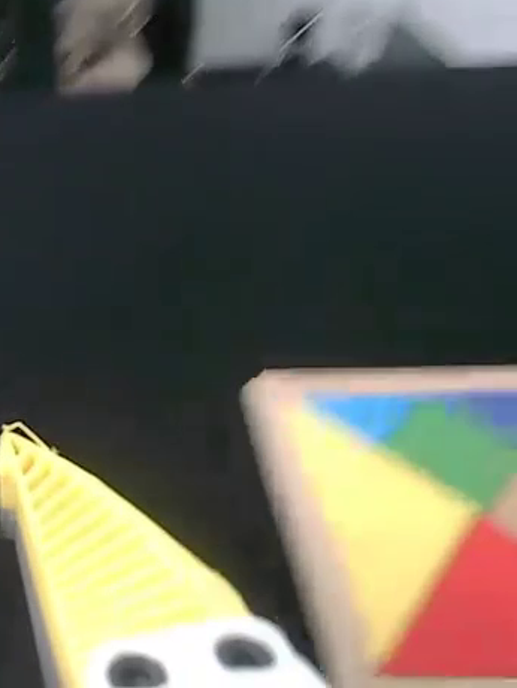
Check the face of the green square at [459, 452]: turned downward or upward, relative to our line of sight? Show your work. Normal (right, down, forward): x=0.20, y=-0.64, z=-0.74
Result: Upward.
